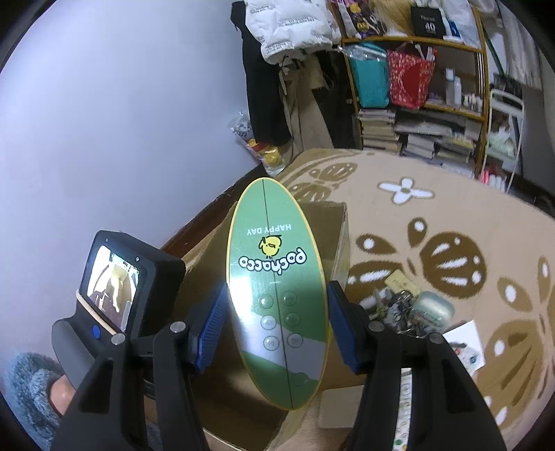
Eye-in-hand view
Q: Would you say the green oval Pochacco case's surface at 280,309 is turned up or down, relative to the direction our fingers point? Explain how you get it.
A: Normal (right, down, forward): x=-0.09, y=-0.37, z=-0.92
Fingers: x=0.00, y=-0.23, z=0.97
Result: Up.
